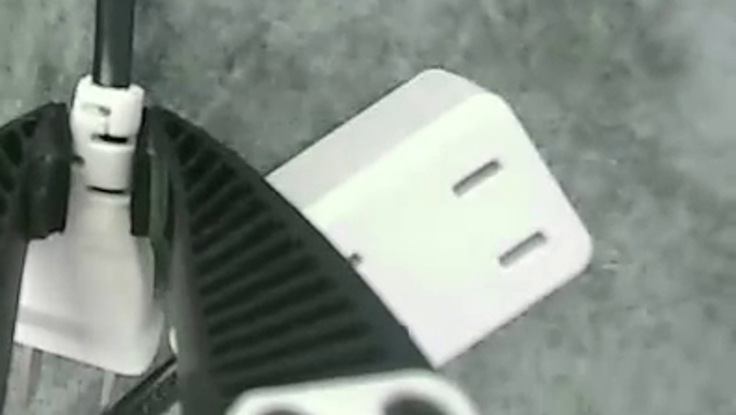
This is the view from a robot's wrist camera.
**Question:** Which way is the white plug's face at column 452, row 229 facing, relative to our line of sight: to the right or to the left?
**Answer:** Right.

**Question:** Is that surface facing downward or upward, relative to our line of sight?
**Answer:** Down.

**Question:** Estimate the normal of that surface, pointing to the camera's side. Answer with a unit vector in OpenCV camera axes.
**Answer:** [0.23, 0.37, -0.90]

